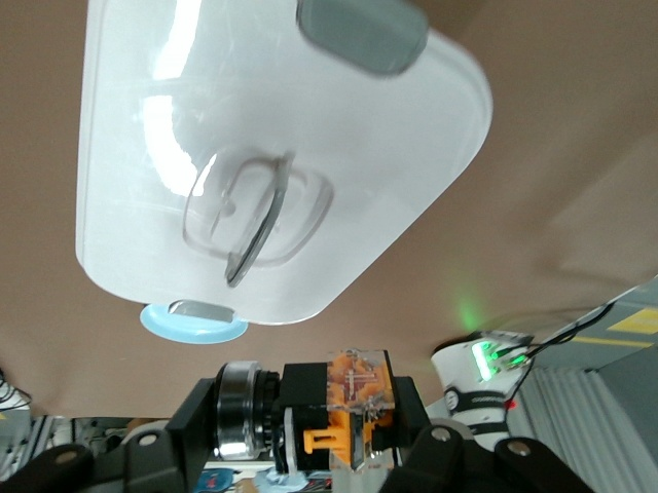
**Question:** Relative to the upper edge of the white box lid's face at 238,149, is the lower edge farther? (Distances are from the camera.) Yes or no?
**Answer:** Yes

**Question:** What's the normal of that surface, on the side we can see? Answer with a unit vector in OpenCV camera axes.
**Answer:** [0.06, 0.80, -0.60]

